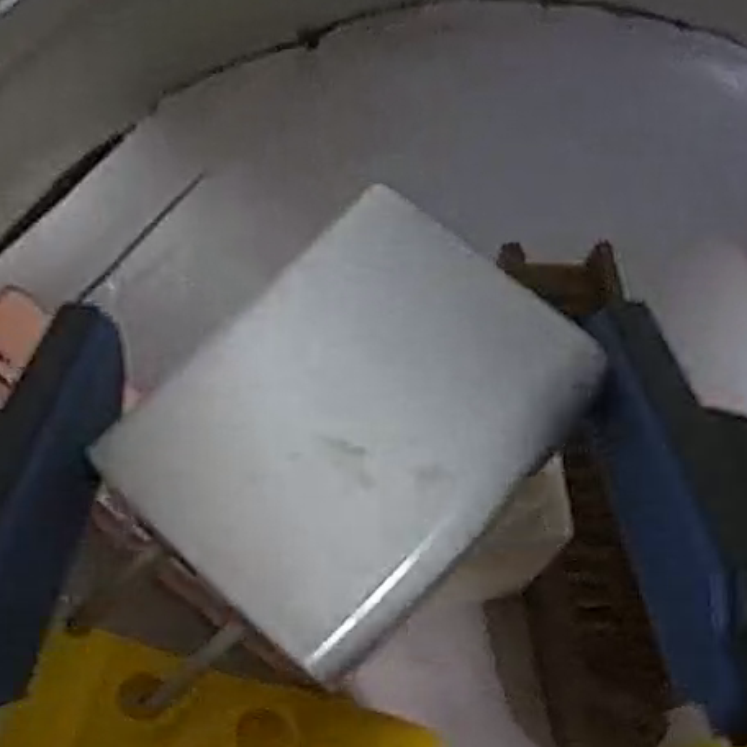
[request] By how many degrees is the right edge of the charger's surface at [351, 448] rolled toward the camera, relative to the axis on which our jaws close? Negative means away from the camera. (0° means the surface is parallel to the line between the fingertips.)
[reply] 2
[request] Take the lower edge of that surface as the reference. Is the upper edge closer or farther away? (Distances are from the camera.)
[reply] Farther away.
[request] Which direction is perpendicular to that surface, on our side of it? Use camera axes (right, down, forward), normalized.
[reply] x=0.01, y=-0.30, z=-0.95
